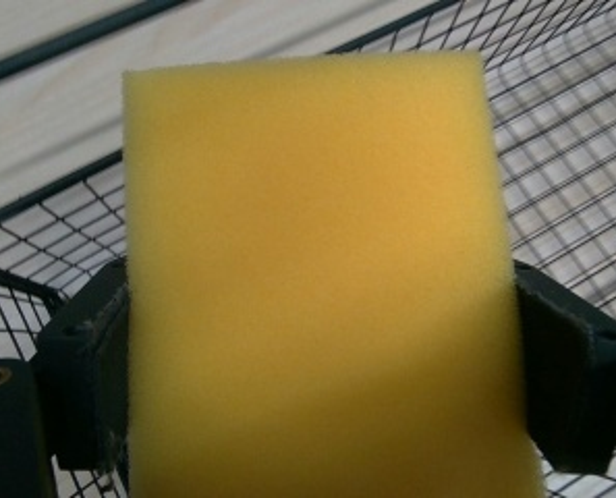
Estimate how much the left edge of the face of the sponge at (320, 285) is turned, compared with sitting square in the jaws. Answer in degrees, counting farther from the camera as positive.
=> 0
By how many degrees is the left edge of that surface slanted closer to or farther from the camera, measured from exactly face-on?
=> 6 degrees closer
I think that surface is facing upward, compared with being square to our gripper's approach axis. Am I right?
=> Yes
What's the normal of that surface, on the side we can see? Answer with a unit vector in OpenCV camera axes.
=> x=0.08, y=-0.07, z=-0.99
